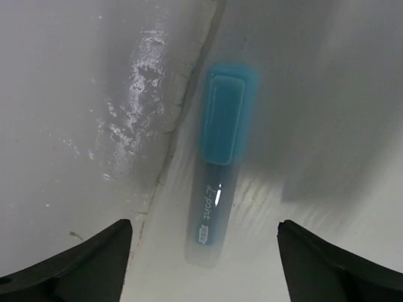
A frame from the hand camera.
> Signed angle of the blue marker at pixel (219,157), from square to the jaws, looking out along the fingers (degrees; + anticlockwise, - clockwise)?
-8
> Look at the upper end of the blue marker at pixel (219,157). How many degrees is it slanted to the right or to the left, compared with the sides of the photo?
10° right
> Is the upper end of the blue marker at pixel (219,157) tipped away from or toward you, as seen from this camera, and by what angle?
30° toward
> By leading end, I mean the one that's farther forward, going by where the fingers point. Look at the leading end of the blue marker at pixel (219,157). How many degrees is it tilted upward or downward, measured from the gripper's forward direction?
74° up
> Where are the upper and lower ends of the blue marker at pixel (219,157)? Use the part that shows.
(236,63) and (203,246)
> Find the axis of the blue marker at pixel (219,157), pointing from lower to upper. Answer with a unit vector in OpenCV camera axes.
(0.13, -0.89, -0.44)
